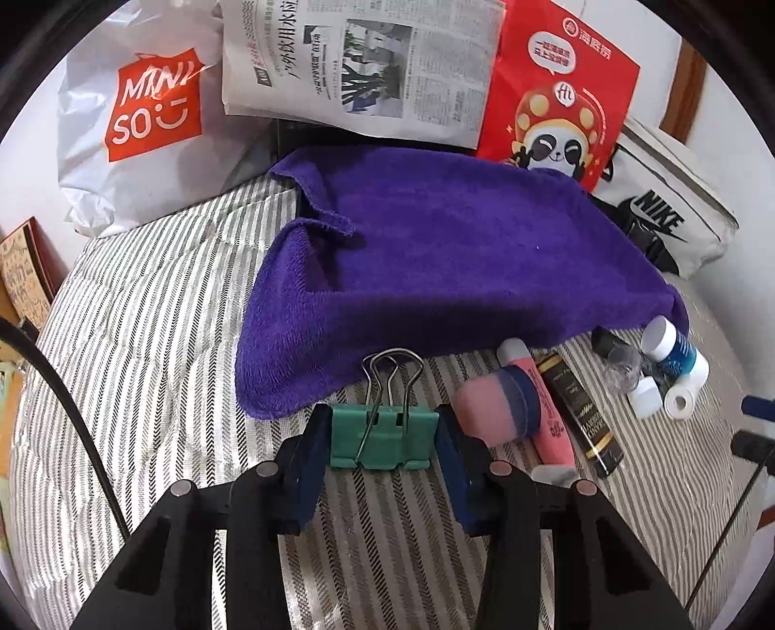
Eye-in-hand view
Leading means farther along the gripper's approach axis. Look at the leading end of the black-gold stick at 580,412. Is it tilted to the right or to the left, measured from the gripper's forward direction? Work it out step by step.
Ends: upper 540,355; lower 614,471
Axis, lower to upper (right, down, forward): x=-0.43, y=-0.72, z=0.54
Fingers: x=-0.03, y=-0.19, z=0.98
Result: to the left

